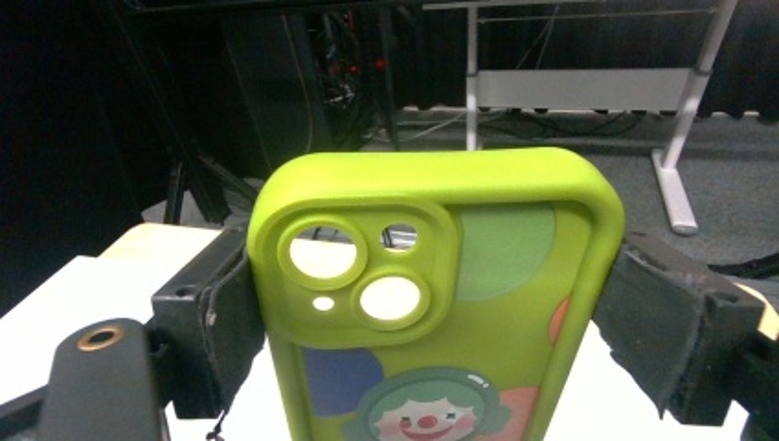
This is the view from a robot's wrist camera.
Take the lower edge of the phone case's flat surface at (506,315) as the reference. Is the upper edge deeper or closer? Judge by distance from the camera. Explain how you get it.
Normal (right, down, forward): [0.07, 0.46, -0.89]
Result: closer

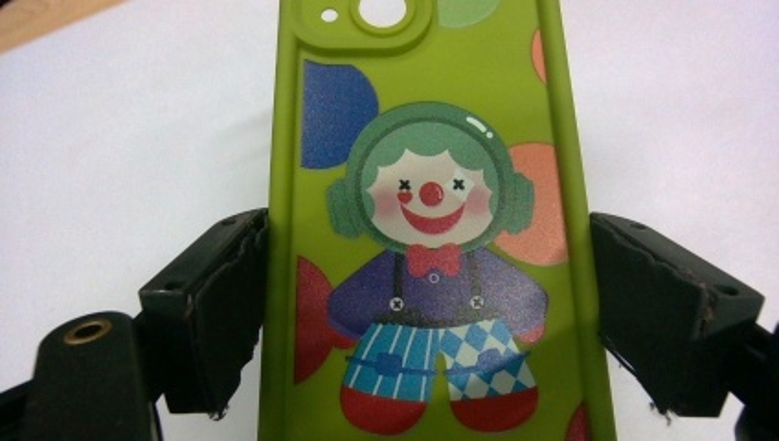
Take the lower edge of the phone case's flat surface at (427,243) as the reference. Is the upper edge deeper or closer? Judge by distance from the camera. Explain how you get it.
Normal (right, down, forward): [0.01, -0.21, -0.98]
Result: deeper

